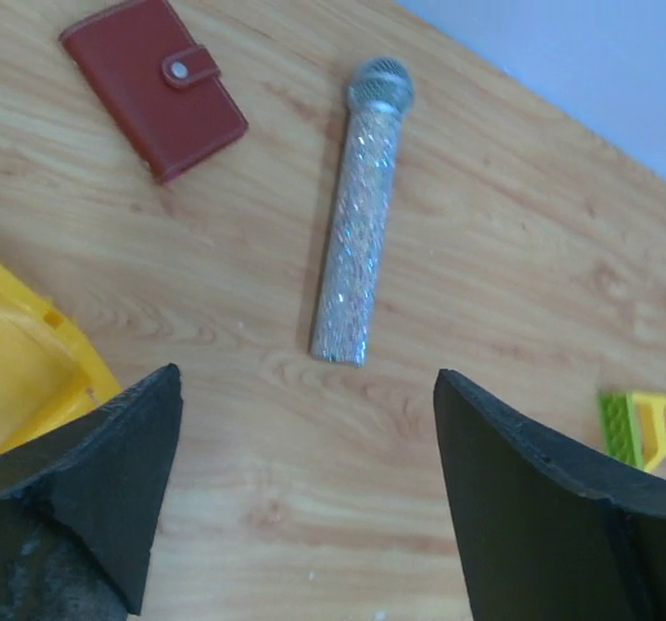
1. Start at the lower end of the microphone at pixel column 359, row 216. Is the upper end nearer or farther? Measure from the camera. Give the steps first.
Ends: upper column 382, row 57; lower column 339, row 362
Axis, lower to upper (right, down, forward): [0.14, -0.98, 0.15]
Result: farther
